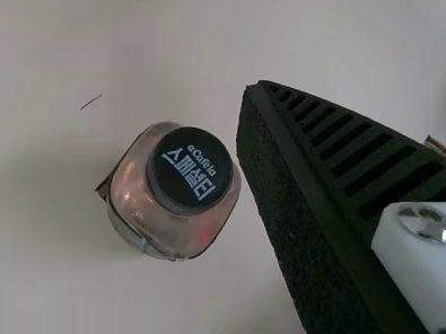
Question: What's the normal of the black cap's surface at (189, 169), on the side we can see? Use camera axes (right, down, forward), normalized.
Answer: x=0.26, y=-0.23, z=-0.94

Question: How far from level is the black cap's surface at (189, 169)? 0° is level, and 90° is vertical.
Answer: 2 degrees.

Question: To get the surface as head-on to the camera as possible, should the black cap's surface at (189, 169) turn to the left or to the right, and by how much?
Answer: Turn it left by 11 degrees.

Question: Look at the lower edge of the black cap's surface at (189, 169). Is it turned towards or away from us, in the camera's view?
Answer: Towards.

